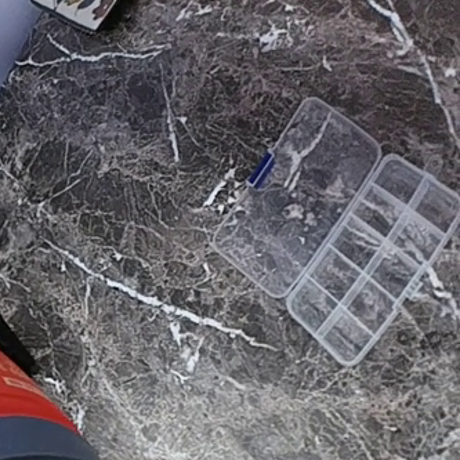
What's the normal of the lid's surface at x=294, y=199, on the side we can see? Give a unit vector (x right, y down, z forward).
(-0.44, -0.28, -0.86)
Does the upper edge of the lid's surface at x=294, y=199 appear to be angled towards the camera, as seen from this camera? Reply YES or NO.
NO
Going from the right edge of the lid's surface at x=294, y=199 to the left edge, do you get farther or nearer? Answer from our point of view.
Farther
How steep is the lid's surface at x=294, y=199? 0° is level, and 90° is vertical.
0 degrees
